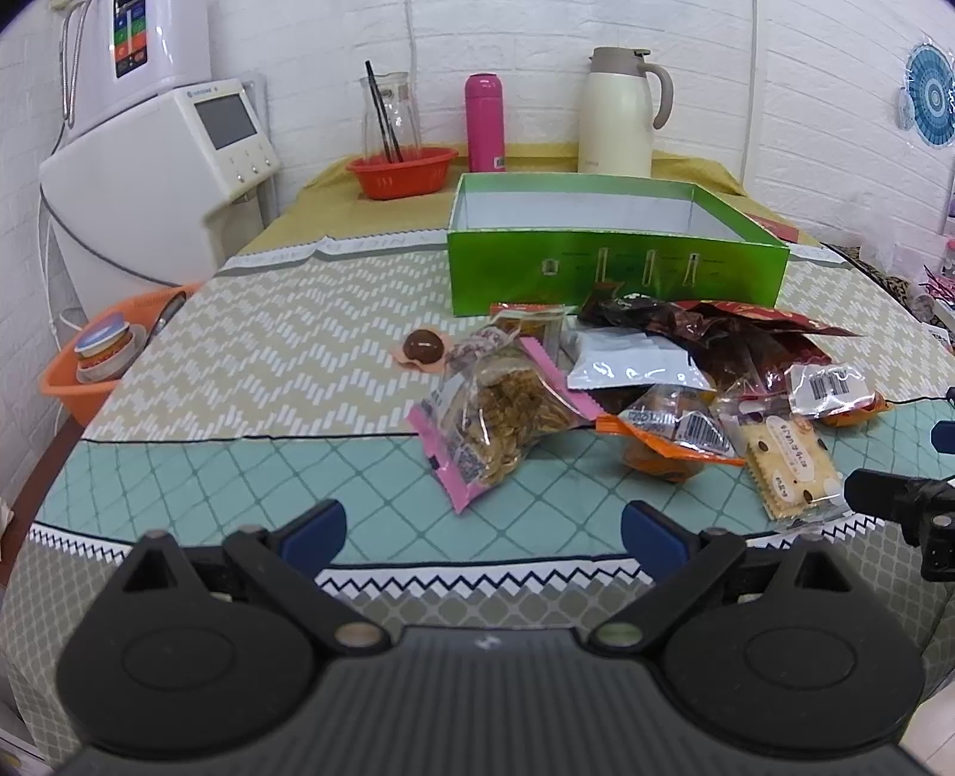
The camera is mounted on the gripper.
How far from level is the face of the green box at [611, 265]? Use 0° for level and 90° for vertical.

90°

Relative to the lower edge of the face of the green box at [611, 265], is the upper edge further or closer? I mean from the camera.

closer

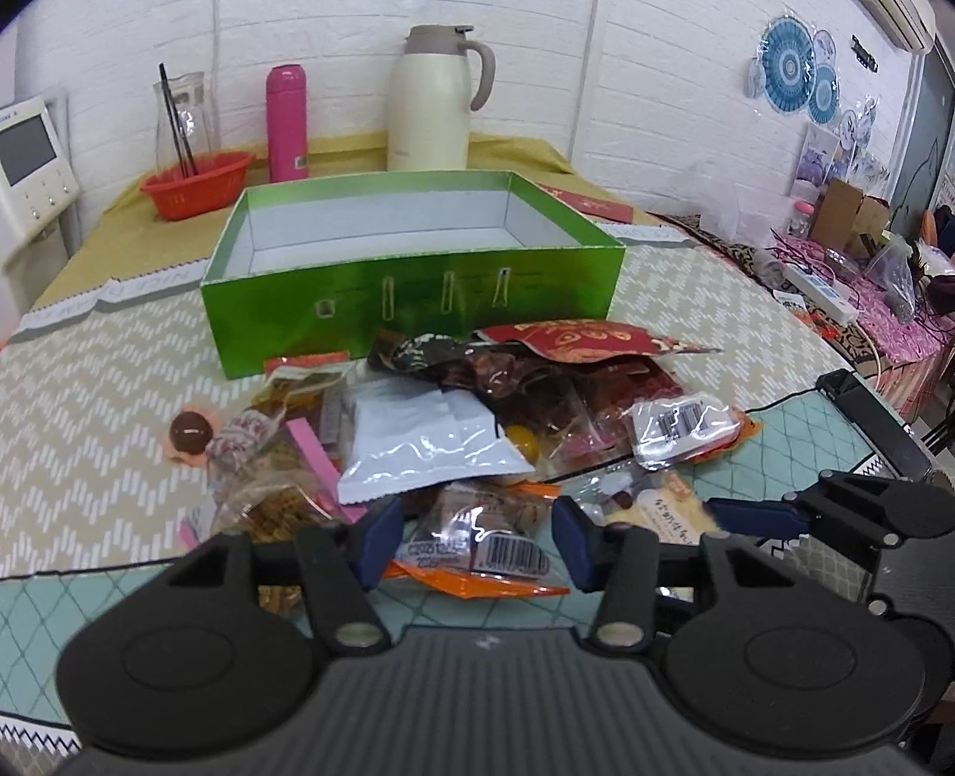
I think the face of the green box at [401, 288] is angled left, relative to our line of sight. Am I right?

no

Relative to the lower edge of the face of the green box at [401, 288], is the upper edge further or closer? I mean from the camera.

closer

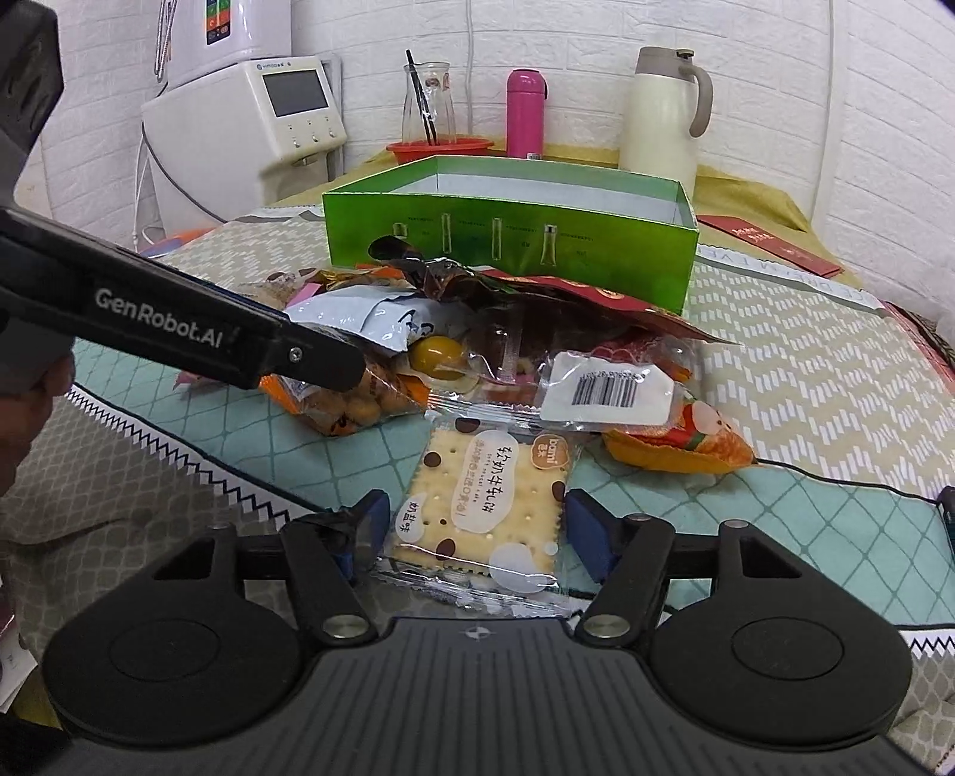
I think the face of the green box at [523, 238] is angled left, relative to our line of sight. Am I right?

yes

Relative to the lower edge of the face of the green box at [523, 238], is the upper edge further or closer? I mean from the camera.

closer

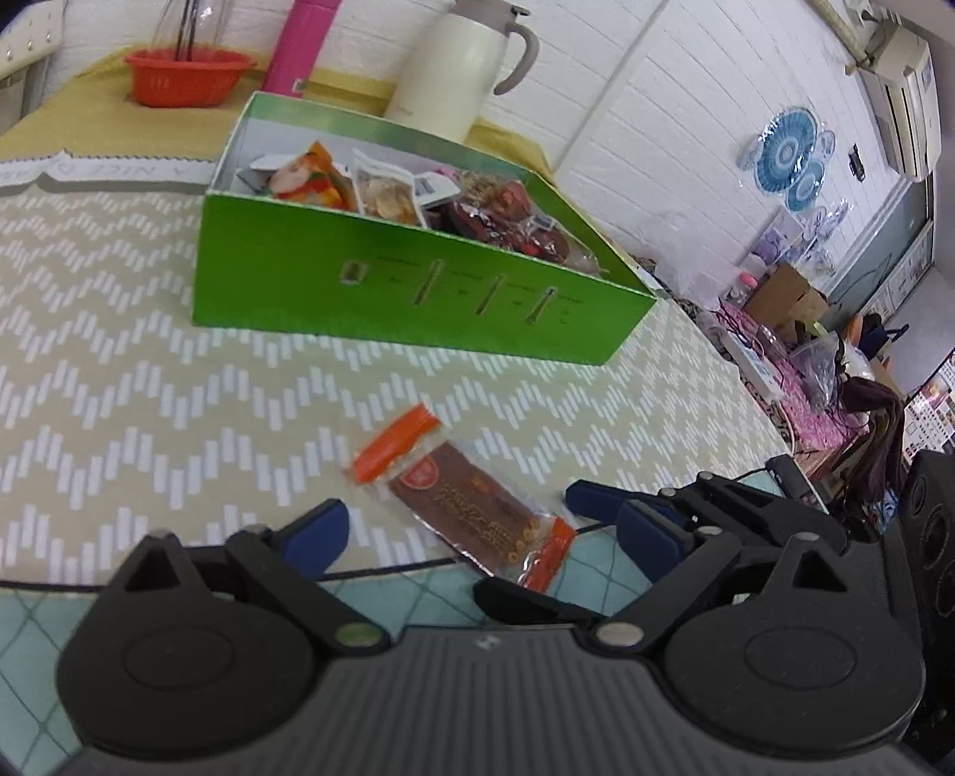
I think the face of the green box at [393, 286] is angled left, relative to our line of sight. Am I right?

no

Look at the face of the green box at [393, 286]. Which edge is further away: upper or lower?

lower

